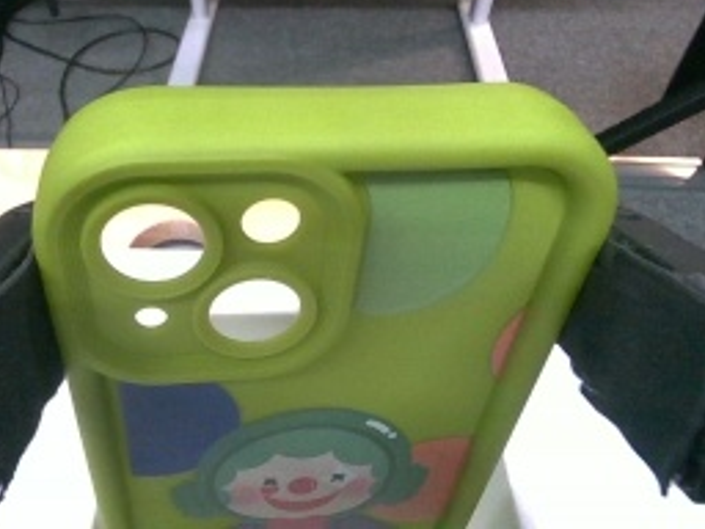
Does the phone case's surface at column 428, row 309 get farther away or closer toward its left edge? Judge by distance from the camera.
Closer.

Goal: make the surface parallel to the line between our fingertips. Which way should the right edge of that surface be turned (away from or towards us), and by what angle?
Turn it towards us by 3°.

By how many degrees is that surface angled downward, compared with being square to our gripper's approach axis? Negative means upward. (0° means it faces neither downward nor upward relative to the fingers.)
14

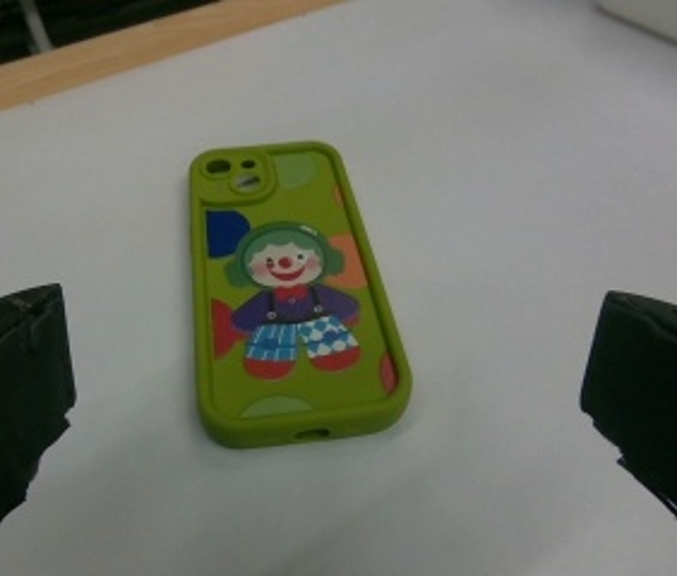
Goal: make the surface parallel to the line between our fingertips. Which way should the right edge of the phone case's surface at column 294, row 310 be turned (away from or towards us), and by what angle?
Turn it away from us by 1°.

